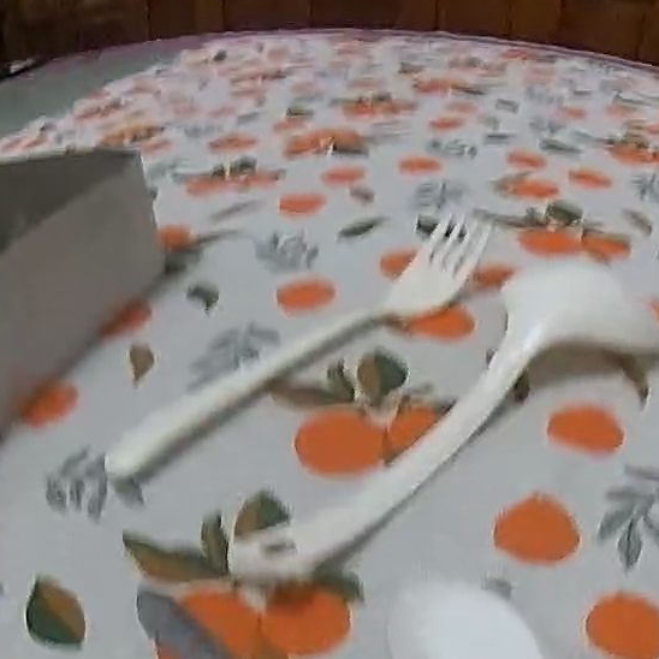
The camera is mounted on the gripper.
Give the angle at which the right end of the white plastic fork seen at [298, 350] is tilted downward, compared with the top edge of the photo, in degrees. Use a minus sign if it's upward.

-29

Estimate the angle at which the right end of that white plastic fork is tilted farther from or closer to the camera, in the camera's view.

farther from the camera by 31°

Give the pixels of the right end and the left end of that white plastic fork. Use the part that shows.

[501, 251] and [107, 471]

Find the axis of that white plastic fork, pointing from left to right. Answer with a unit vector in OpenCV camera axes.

[0.75, -0.41, 0.52]

